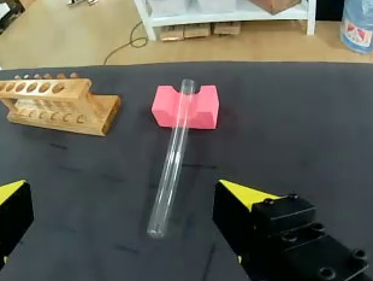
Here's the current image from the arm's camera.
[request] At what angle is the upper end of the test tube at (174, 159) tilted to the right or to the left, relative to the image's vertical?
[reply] to the right by 12°
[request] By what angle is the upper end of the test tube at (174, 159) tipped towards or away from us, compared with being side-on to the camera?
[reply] away from us by 18°
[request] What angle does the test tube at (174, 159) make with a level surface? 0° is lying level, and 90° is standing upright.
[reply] 9°
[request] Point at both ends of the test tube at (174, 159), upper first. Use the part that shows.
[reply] (189, 79) and (156, 238)
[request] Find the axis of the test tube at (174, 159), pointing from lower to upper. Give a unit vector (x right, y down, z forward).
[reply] x=0.16, y=-0.92, z=0.36
